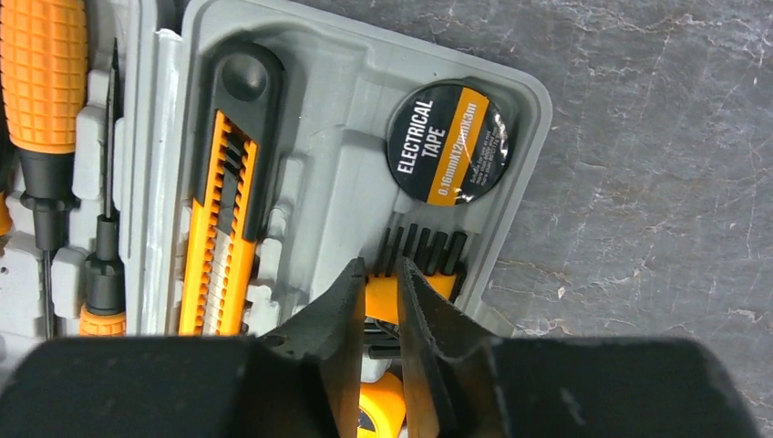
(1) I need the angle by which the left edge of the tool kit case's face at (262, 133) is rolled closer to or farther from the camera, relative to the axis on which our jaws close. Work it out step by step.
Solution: Normal (right, down, forward): x=0.02, y=0.35, z=-0.93
Line between the fingertips: x=1.00, y=0.00, z=0.00
Result: 1 degree closer.
